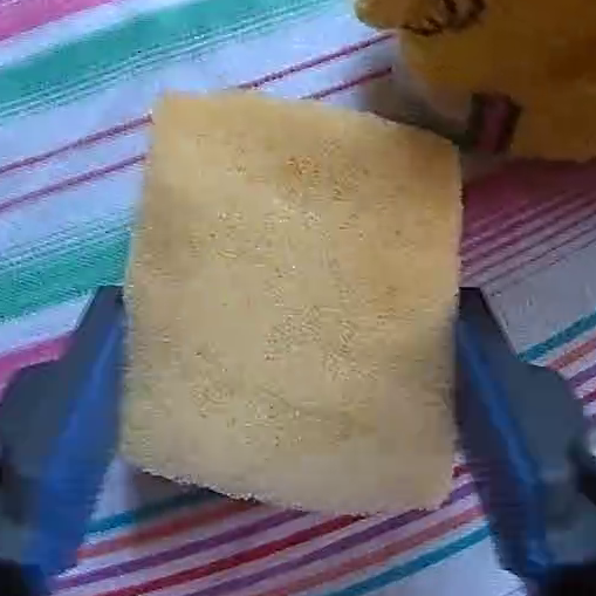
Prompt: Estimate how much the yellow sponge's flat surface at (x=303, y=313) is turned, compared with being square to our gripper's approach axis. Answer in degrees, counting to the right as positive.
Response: -1

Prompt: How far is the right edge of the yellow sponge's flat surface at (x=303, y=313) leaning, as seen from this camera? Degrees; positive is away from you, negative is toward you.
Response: 2

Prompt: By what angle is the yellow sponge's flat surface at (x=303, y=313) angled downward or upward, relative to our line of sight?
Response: 6° up

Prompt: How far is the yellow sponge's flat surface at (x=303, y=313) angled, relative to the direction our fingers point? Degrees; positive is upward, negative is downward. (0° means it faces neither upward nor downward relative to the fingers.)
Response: 38

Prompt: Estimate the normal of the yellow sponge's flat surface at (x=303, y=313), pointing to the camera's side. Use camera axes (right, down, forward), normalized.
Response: x=0.02, y=-0.13, z=-0.99

